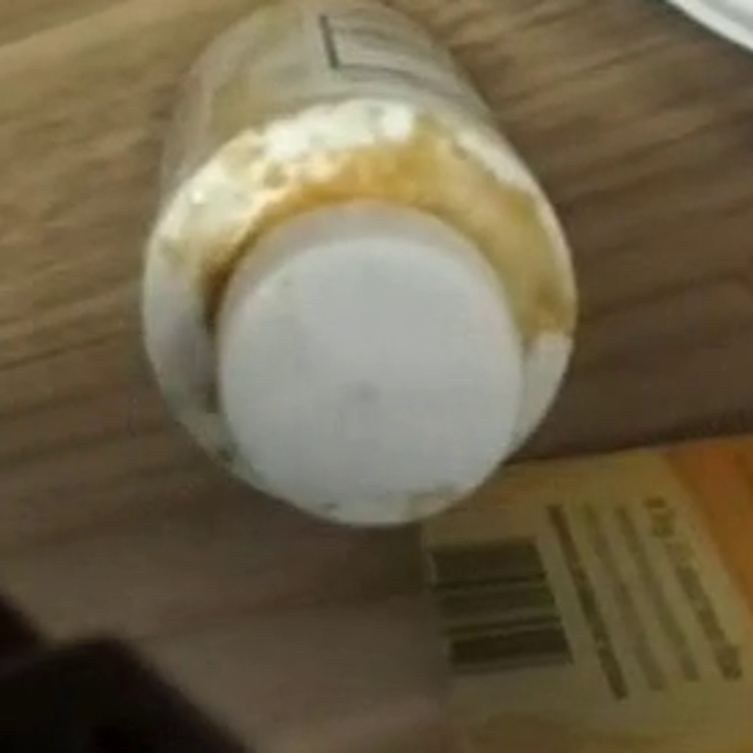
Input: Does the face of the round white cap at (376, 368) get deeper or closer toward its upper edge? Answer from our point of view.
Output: Closer
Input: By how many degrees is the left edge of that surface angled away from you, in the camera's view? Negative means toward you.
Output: -2
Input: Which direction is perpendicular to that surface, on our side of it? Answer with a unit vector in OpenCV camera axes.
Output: [0.04, 0.36, -0.93]
